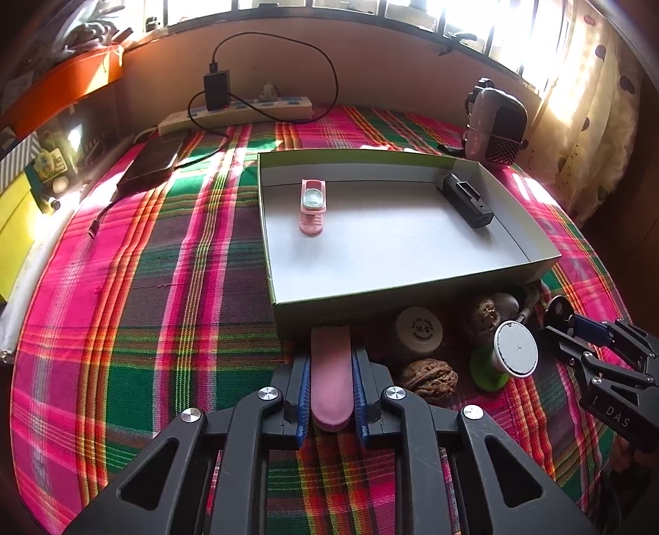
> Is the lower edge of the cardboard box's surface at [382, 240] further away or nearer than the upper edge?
Nearer.
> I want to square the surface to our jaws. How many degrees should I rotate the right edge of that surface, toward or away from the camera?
Turn it toward the camera by 5 degrees.
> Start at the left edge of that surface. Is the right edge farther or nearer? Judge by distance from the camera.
Farther.
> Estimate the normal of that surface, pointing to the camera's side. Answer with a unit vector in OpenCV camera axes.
(0.10, -0.63, -0.77)
